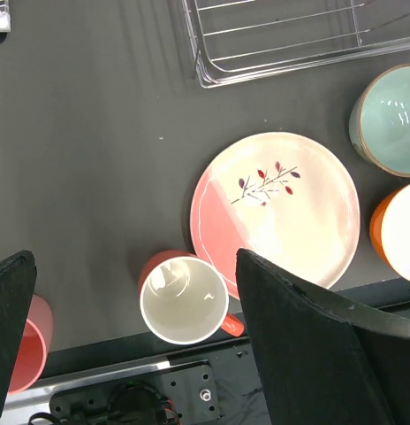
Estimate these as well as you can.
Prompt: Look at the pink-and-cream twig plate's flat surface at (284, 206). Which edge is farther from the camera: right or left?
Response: the right edge

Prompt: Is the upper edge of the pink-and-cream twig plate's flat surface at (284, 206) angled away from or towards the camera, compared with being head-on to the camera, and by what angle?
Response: 1 degree towards the camera

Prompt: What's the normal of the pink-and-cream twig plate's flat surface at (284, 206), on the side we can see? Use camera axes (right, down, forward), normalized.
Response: [0.25, 0.02, -0.97]

